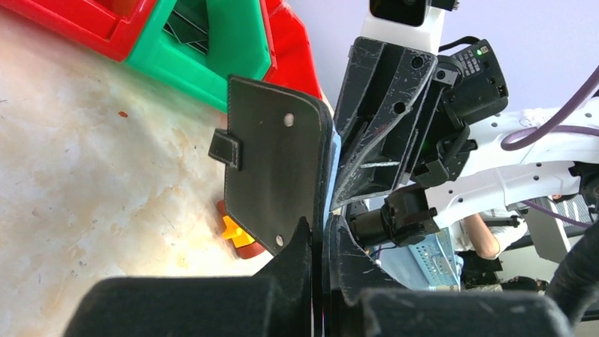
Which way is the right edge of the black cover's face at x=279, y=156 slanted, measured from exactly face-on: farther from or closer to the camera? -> closer
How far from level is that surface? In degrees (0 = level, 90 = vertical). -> 64 degrees
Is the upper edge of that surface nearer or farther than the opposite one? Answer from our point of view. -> nearer
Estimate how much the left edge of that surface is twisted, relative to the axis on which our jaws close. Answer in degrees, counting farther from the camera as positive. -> 50
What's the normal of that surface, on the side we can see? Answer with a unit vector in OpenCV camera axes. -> x=-0.81, y=0.10, z=-0.57
